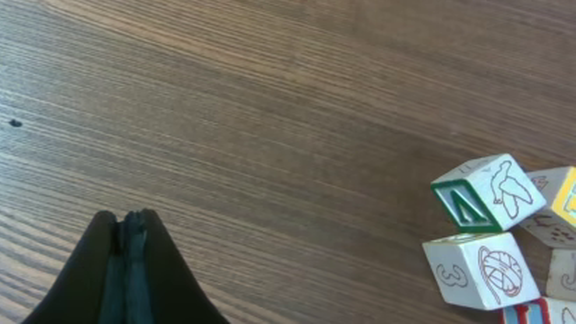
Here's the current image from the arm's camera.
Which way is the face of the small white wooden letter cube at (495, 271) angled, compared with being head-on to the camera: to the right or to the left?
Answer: To the right.
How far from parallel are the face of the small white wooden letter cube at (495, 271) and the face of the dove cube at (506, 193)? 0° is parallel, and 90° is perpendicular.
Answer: 1 deg.
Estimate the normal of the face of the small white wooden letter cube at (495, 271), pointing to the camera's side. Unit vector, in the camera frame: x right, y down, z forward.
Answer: x=0.36, y=-0.18, z=-0.92
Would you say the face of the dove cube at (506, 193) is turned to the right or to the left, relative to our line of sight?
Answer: To the right.
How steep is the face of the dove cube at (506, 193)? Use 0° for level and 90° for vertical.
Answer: 0 deg.
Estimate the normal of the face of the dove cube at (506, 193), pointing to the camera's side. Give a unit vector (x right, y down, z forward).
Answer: x=0.35, y=-0.18, z=-0.92
